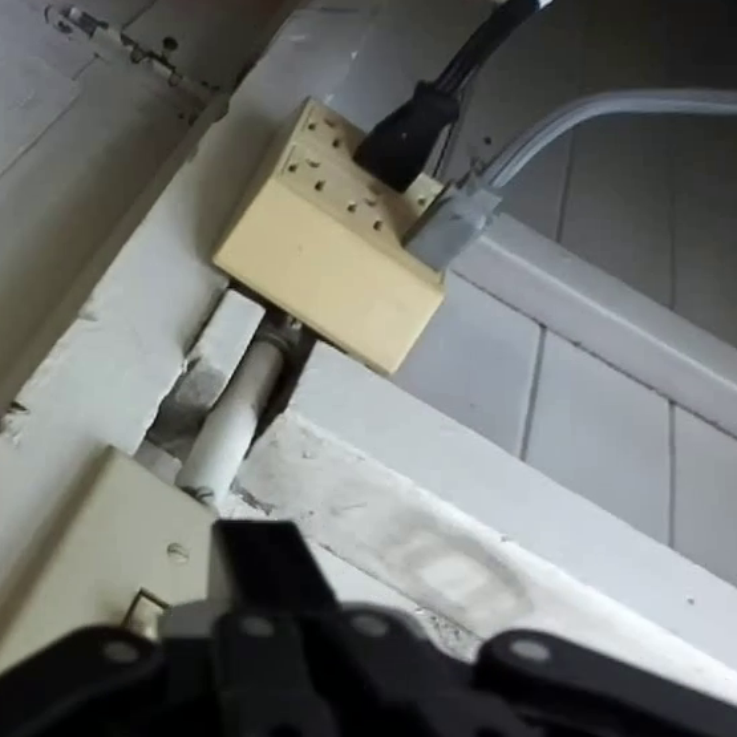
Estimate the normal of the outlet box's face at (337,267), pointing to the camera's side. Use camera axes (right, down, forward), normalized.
(0.29, 0.05, -0.96)
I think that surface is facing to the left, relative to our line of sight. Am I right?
no
